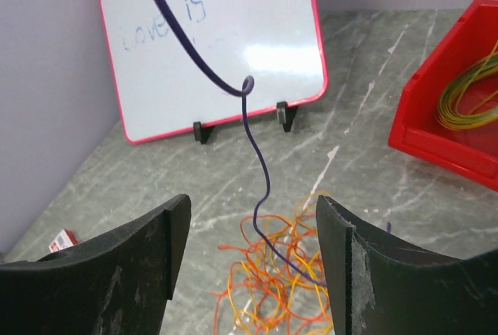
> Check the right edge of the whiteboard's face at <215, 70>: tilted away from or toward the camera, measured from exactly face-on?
toward the camera
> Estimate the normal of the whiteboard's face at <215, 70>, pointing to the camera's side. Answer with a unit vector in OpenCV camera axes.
x=-0.53, y=0.14, z=-0.84
